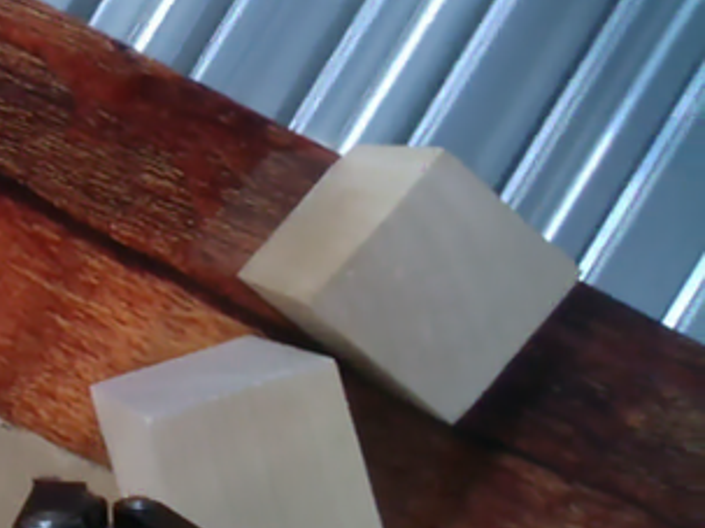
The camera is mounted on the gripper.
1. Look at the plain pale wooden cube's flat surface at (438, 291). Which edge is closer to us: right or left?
the left edge
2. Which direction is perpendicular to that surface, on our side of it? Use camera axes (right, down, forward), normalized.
(0.41, 0.12, -0.90)
